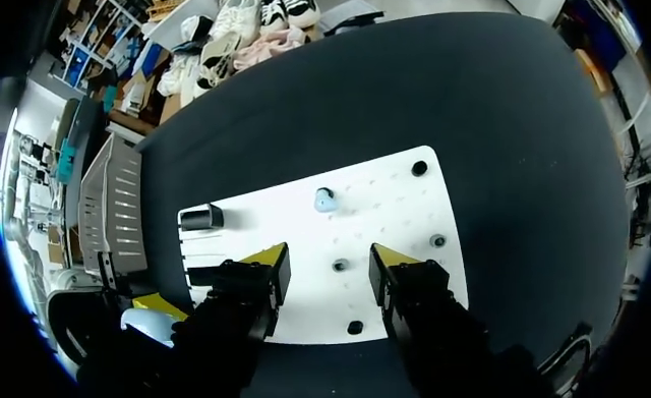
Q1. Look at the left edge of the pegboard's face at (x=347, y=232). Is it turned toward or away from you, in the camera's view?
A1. away from me

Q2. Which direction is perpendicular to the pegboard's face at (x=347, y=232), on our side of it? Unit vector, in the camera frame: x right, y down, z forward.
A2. [-0.26, -0.09, -0.96]

